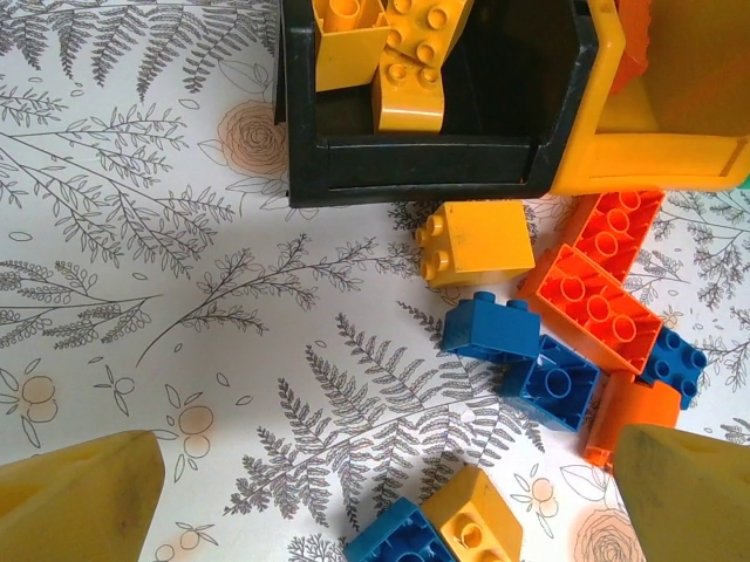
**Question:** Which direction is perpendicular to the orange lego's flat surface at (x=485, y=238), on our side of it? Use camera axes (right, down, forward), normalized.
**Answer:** (0.23, -0.23, -0.94)

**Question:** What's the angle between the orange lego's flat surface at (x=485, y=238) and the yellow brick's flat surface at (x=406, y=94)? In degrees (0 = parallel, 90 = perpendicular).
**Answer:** 12 degrees

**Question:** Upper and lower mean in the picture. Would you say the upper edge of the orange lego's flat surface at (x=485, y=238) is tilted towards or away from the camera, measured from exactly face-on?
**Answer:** away from the camera

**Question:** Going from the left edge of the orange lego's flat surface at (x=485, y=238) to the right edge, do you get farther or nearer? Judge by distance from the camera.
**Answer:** farther

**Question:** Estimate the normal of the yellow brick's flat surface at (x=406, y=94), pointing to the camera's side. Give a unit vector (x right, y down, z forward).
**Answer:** (0.18, -0.04, -0.98)

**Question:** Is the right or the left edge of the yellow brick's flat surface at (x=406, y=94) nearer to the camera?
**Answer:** the left edge

